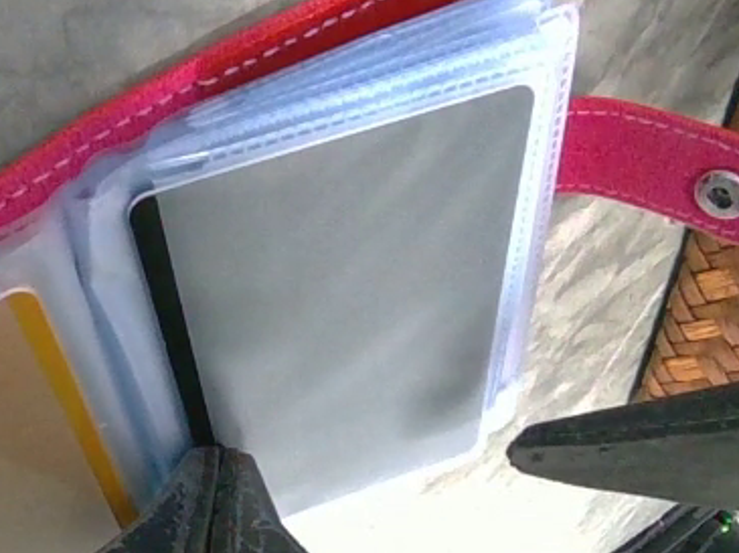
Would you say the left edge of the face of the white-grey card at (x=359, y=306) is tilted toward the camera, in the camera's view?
yes
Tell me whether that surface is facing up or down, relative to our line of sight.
down
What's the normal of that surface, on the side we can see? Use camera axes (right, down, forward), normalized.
(0.44, 0.62, -0.65)
